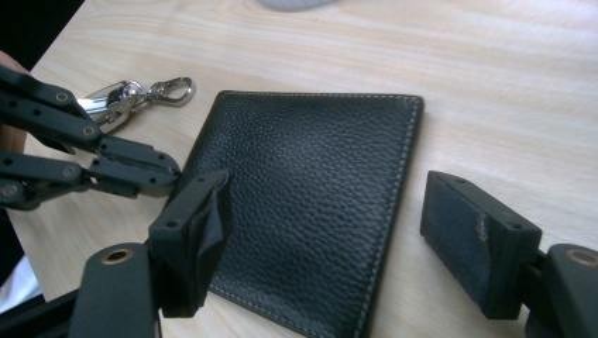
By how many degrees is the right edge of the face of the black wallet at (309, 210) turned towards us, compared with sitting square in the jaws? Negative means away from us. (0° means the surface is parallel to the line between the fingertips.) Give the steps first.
Normal (right, down, forward): x=-0.42, y=-0.39, z=-0.82
Line between the fingertips: x=1.00, y=0.01, z=0.01
Result: 25
